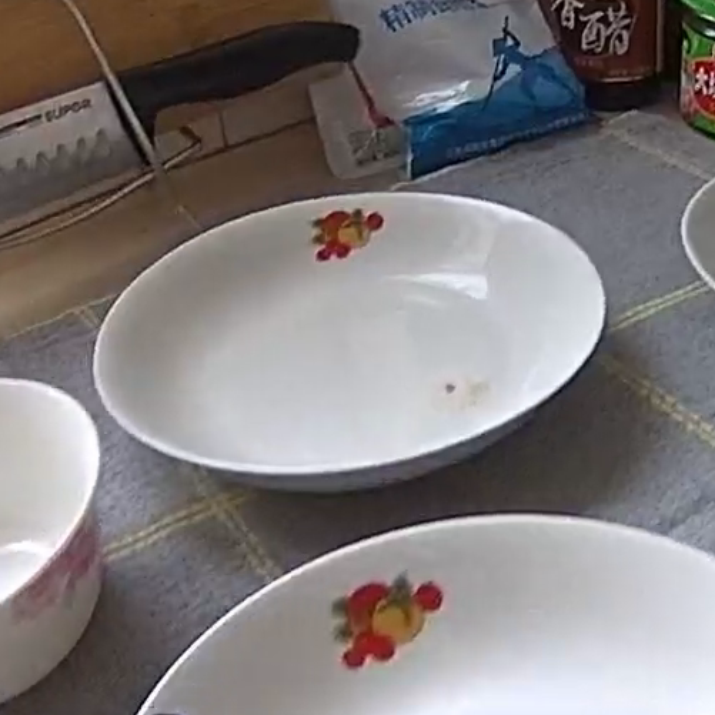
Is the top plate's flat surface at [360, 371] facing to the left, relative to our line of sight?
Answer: yes
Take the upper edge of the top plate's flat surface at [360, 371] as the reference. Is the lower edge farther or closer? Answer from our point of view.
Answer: closer
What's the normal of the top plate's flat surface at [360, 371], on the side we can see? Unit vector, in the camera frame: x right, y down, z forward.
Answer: x=-0.12, y=-0.81, z=-0.58
